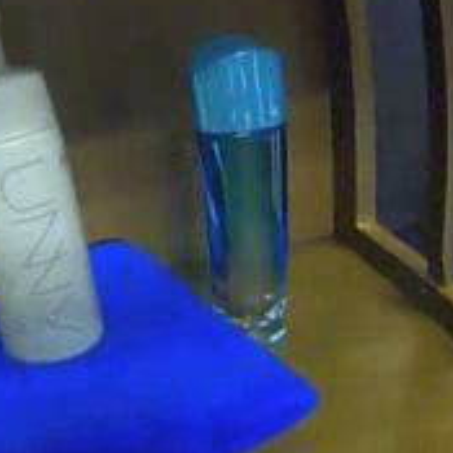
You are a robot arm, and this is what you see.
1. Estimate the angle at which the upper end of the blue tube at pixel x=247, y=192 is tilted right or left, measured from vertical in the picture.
Left by 4 degrees
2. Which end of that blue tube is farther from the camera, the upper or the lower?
The lower end
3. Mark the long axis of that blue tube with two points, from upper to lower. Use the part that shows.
x=229, y=37 and x=250, y=348
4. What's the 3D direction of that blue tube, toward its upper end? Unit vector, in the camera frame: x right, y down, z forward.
x=-0.05, y=-0.87, z=-0.48
